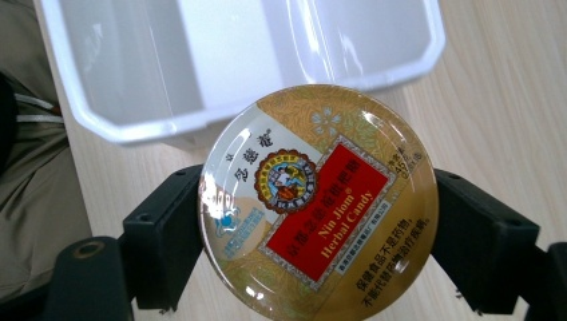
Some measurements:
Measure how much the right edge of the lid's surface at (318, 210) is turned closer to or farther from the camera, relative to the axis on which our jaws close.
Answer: 1° farther
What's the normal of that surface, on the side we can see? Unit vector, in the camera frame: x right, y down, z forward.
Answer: (0.03, -0.05, -1.00)
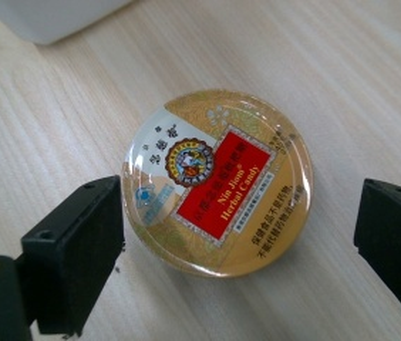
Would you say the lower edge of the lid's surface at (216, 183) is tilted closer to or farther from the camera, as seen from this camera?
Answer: closer
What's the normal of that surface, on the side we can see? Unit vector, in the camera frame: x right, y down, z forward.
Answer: (-0.02, -0.20, -0.98)
